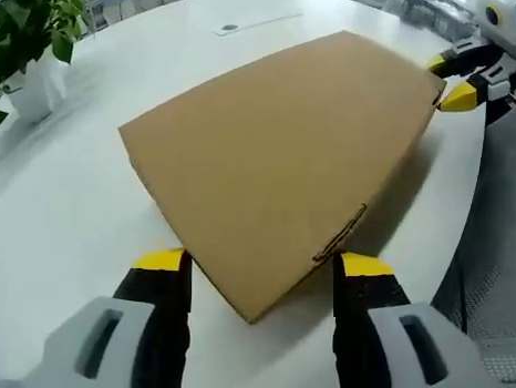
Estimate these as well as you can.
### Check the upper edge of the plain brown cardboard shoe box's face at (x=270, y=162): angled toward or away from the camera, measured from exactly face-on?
away

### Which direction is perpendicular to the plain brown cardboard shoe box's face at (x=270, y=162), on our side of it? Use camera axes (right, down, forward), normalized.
[-0.01, -0.48, -0.88]

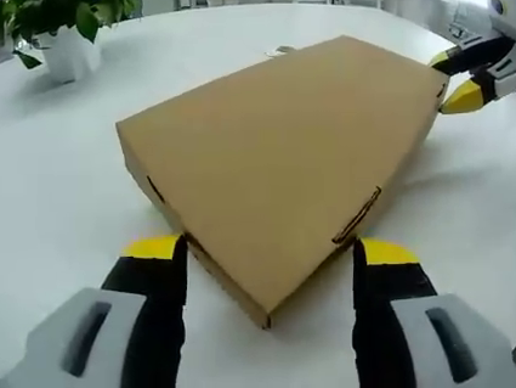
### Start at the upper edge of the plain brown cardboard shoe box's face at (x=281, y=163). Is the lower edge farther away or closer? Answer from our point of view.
closer

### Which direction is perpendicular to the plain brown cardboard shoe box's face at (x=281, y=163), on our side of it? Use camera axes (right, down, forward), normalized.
[0.00, -0.59, -0.81]

